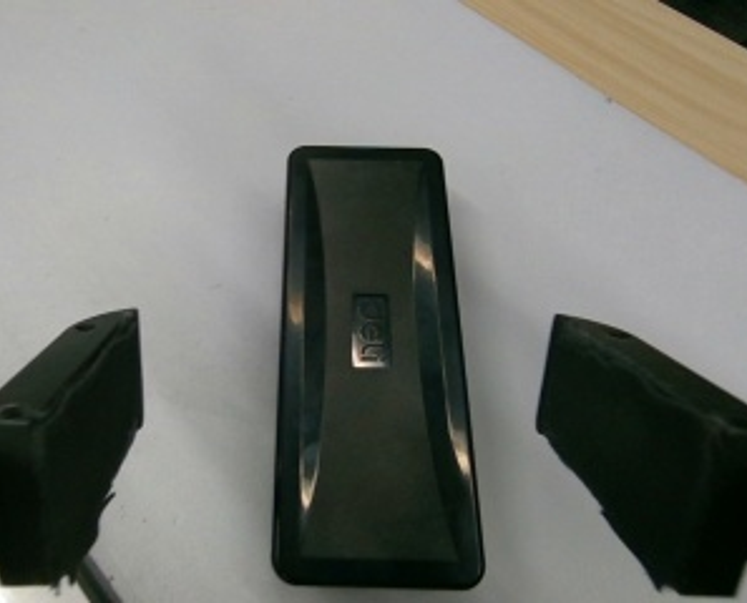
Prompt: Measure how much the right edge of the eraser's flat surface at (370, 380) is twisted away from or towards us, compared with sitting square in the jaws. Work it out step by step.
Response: Normal (right, down, forward): x=0.14, y=-0.40, z=-0.91
Line between the fingertips: x=0.99, y=0.01, z=0.17
Result: towards us by 1 degree

